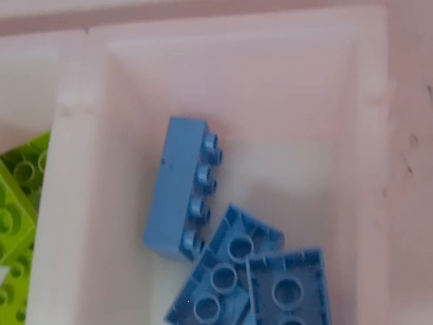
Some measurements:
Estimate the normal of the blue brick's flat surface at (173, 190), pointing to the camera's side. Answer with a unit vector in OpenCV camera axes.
x=-0.26, y=-0.41, z=-0.87
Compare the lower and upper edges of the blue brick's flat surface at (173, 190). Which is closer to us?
the lower edge
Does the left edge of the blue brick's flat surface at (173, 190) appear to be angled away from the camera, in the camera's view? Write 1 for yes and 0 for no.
1
